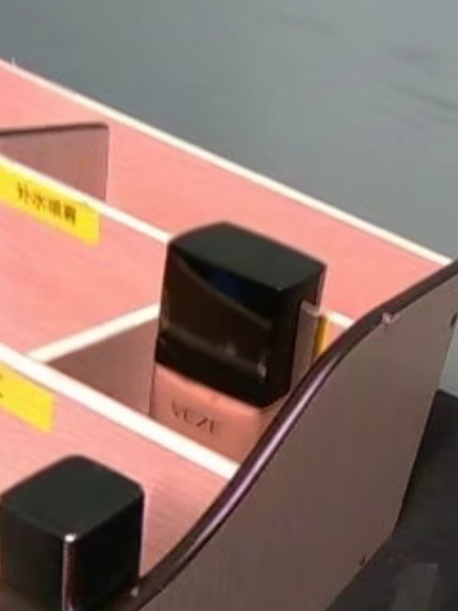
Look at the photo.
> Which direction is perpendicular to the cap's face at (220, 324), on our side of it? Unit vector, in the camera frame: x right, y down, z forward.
(-0.55, 0.33, -0.77)
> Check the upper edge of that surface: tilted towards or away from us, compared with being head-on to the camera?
Towards.
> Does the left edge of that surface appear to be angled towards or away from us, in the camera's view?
Away.
